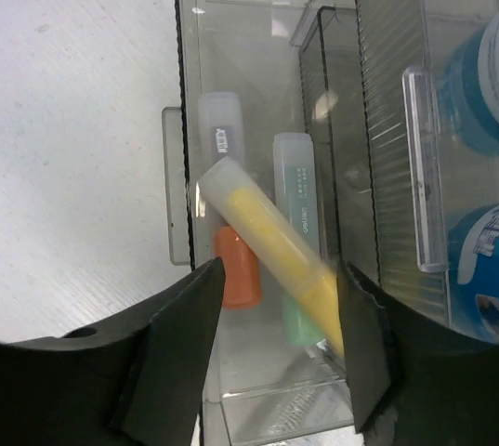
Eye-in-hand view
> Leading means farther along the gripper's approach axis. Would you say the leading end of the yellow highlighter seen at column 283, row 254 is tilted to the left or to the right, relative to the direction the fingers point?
to the left
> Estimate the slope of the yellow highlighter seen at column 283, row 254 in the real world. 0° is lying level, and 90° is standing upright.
11°
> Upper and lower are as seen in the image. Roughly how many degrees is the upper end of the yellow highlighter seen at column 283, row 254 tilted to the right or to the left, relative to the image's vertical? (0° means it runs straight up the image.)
39° to the left
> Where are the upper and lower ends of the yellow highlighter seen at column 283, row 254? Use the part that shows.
column 212, row 166 and column 355, row 343
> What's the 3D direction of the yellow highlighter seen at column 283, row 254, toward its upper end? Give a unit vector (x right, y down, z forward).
(-0.62, -0.77, 0.16)
